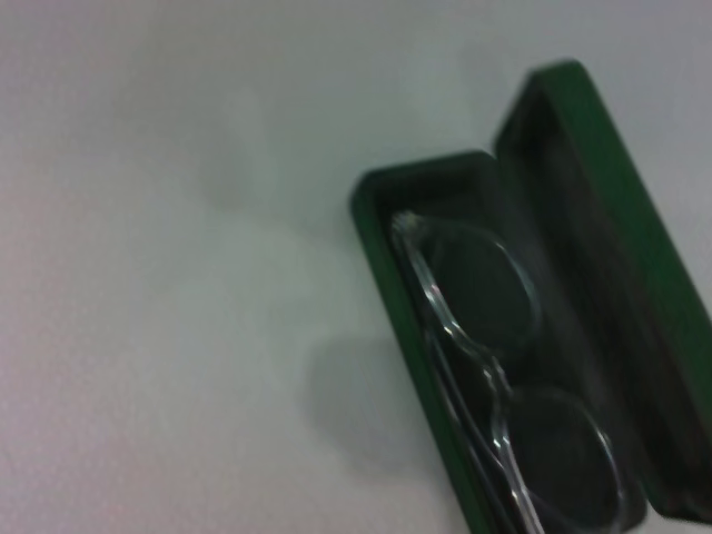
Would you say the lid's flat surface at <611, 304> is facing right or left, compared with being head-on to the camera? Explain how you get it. Normal (right, down, forward): [-0.94, 0.32, -0.11]
Result: left
